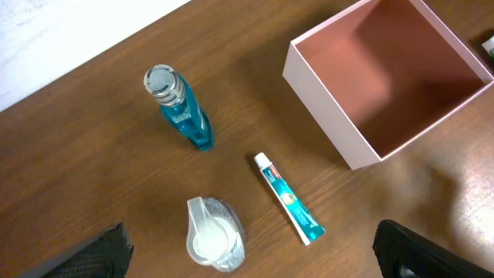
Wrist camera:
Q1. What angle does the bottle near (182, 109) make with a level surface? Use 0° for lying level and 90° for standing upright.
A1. 77°

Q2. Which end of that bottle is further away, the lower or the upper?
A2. The lower end

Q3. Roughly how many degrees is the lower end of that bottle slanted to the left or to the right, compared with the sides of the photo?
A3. 36° to the right

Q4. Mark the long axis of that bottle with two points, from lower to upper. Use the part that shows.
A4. (210, 148) and (152, 67)

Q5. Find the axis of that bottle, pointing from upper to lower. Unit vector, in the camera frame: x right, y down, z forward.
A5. (0.15, 0.42, 0.90)

